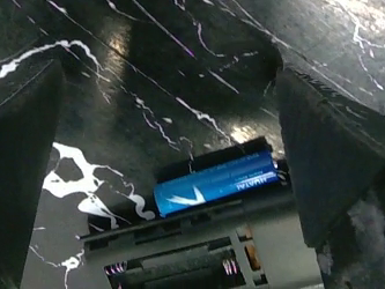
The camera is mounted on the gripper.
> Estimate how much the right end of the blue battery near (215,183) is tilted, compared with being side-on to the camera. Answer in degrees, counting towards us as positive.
5
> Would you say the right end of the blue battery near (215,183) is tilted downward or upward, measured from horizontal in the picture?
upward
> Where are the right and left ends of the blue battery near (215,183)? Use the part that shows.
(274,163) and (156,202)
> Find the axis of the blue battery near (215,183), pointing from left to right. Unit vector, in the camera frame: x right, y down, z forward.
(0.94, -0.31, -0.11)
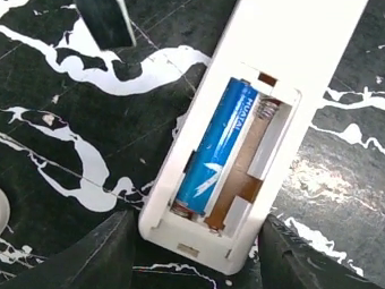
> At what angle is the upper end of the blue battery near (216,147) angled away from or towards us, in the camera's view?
7 degrees towards us
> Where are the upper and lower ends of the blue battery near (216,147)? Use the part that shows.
(246,82) and (186,210)
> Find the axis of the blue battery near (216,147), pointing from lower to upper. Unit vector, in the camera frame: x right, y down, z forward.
(0.41, -0.90, -0.14)
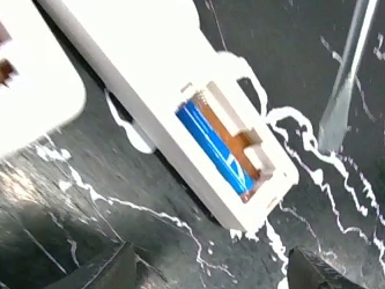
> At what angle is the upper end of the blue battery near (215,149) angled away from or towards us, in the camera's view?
15 degrees towards us
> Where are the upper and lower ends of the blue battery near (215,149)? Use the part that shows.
(182,105) and (248,191)
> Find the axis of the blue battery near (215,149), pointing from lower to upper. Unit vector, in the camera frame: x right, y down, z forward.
(-0.60, -0.77, -0.22)
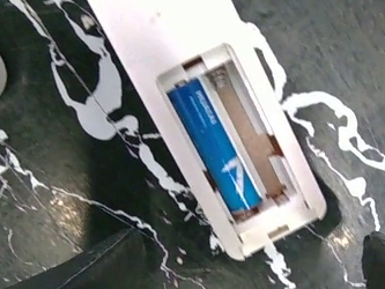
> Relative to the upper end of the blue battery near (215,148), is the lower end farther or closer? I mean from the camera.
farther
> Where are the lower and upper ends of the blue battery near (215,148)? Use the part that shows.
(248,210) and (182,84)
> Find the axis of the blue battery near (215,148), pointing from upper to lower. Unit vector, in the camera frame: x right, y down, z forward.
(0.46, 0.87, 0.17)
